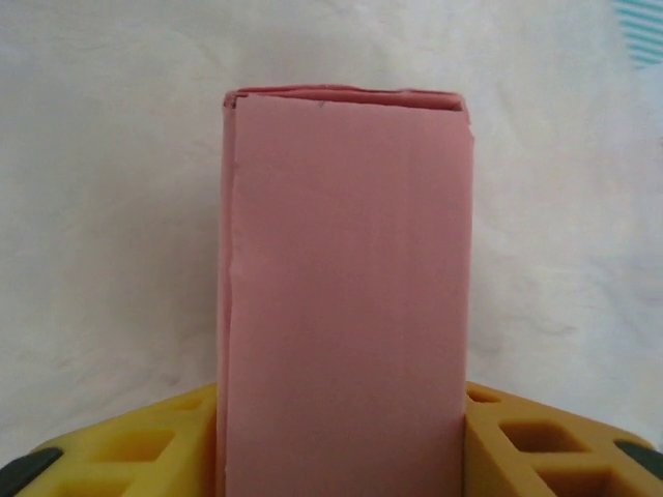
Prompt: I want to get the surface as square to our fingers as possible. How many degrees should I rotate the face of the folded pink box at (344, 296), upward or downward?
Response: turn it downward by 25 degrees

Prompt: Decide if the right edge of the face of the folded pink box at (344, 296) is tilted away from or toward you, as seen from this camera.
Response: away from me

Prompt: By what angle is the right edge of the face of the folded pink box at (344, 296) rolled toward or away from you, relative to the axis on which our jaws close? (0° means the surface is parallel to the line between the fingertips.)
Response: away from me by 8 degrees

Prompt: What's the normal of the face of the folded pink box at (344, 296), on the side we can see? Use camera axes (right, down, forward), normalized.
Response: x=0.13, y=0.02, z=-0.99

